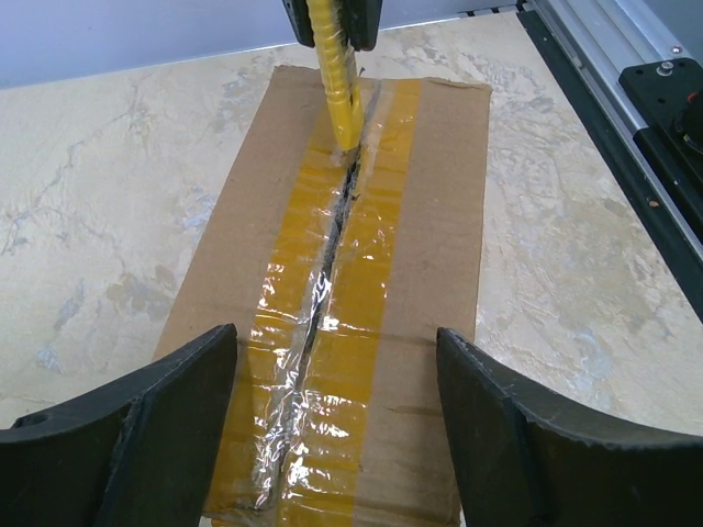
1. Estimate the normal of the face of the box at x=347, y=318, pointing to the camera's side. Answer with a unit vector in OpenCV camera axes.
[-0.04, -0.49, -0.87]
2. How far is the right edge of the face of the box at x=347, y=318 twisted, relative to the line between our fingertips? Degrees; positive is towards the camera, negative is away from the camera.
2
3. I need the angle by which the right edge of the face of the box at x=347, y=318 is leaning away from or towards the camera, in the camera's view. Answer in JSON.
{"direction": "towards", "degrees": 3}
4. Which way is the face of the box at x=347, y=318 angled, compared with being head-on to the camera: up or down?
up
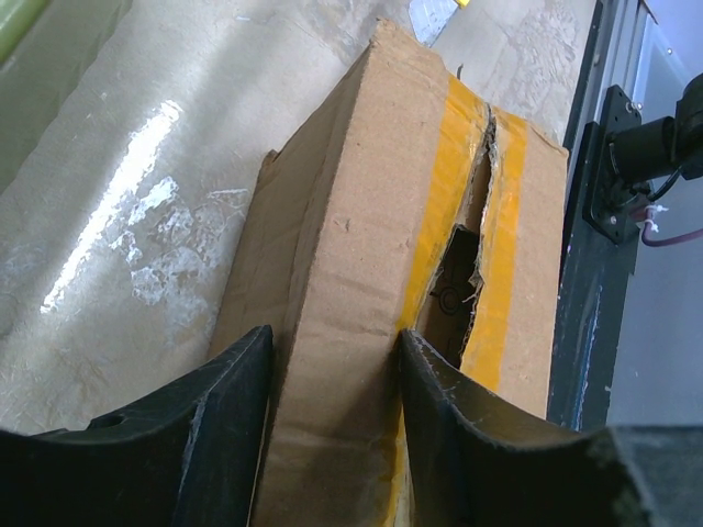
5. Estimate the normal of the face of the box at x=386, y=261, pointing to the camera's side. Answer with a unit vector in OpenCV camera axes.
[0.51, -0.15, -0.85]
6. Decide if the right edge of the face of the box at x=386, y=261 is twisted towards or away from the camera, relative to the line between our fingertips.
away
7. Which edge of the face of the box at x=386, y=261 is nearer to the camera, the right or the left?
left
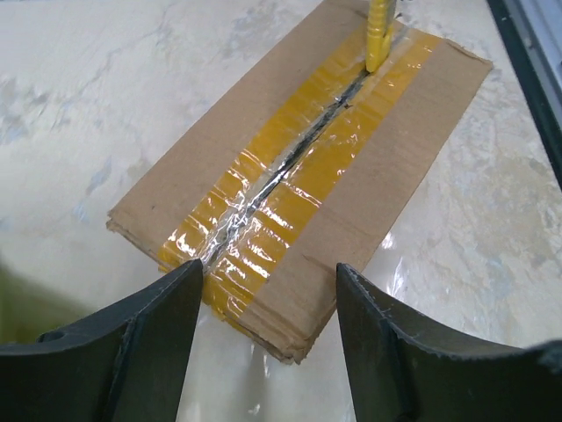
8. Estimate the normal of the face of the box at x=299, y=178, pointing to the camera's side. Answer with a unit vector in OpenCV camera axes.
[-0.01, -0.40, -0.92]
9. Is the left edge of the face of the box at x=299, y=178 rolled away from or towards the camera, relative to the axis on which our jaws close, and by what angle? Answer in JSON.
{"direction": "none", "degrees": 0}
